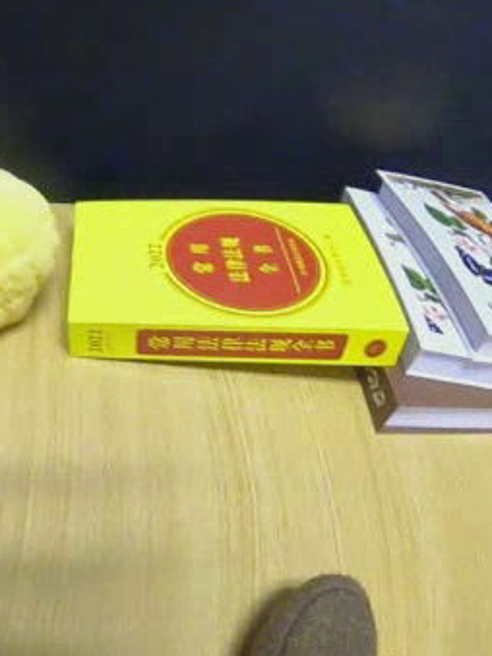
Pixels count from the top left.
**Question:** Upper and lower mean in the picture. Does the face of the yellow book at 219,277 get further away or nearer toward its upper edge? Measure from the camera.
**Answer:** further away

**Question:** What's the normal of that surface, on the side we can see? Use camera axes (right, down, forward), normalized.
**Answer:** x=0.14, y=-0.71, z=-0.69

